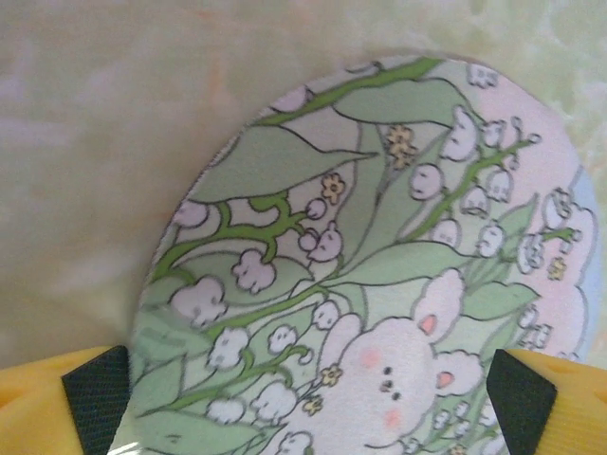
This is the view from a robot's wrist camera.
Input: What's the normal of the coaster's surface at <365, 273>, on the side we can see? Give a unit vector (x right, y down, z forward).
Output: (0.35, 0.19, -0.92)
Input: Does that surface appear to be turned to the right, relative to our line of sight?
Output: yes
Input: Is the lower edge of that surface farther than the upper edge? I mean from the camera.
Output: yes
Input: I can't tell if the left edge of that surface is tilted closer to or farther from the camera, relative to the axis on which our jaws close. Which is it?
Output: closer
